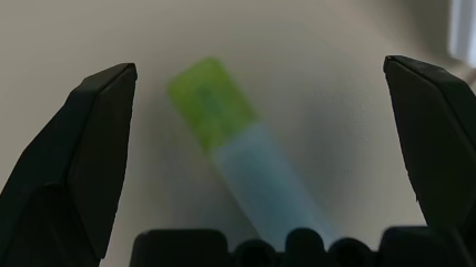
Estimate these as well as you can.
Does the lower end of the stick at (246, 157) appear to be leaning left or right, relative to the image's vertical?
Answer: right
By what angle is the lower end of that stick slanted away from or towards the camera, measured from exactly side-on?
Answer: 7° towards
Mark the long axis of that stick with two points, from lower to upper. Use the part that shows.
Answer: (314, 253) and (185, 69)
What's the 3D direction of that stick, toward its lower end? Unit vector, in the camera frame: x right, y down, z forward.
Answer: [0.57, 0.80, -0.17]
